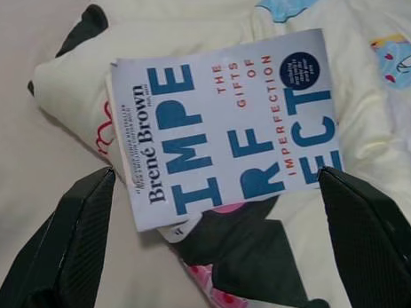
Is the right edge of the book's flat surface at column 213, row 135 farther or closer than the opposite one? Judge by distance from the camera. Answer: farther
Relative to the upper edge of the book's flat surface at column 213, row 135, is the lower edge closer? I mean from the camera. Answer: yep
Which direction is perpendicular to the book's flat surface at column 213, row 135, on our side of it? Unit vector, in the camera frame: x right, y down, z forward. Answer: [0.22, -0.13, -0.97]
